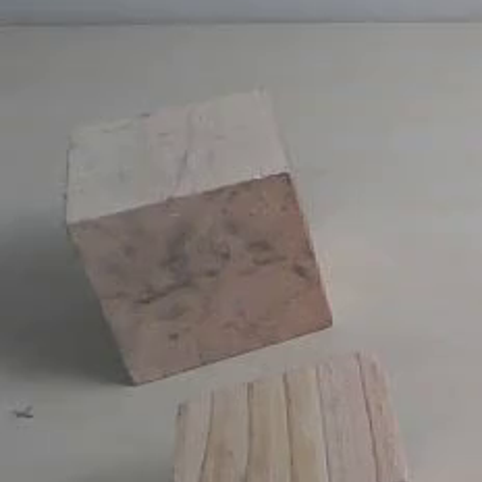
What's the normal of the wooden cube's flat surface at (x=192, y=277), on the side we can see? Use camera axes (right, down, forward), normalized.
x=-0.24, y=0.57, z=-0.79
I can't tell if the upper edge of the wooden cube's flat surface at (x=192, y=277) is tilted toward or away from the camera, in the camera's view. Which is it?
toward
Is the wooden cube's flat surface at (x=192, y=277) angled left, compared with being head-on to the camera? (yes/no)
yes
